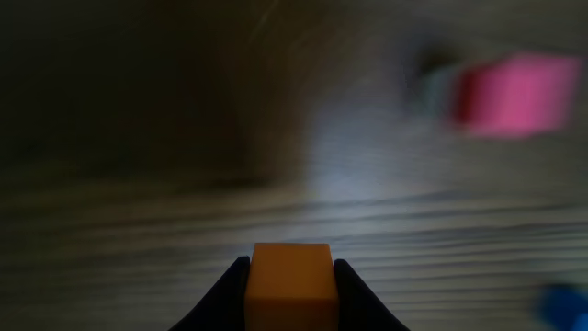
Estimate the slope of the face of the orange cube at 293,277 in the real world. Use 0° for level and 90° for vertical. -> 83 deg
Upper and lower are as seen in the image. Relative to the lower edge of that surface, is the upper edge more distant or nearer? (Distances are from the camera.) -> More distant
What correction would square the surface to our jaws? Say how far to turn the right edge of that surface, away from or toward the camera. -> Turn it toward the camera by 2 deg
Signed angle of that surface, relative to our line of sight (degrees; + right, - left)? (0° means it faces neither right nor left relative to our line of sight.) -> 6
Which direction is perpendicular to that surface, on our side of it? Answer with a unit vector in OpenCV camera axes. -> (0.06, -0.94, -0.34)
